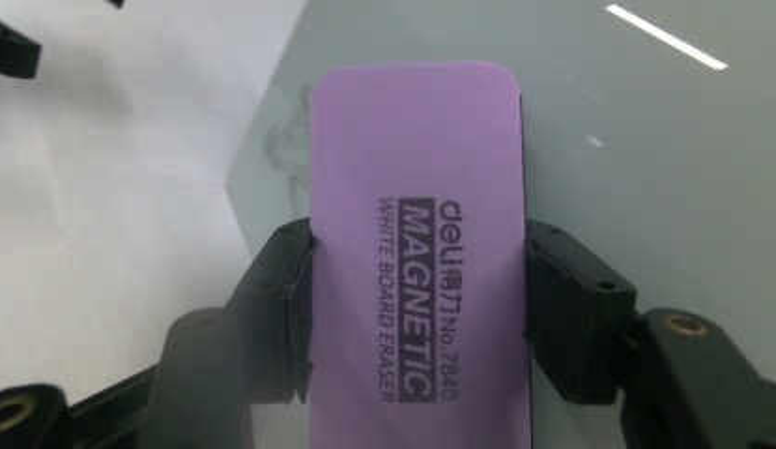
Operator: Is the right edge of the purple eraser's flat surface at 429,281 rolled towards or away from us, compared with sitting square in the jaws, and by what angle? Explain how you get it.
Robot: Normal (right, down, forward): x=-0.09, y=-0.04, z=-0.99
Line between the fingertips: x=1.00, y=0.01, z=0.03
Result: Towards us by 7 deg
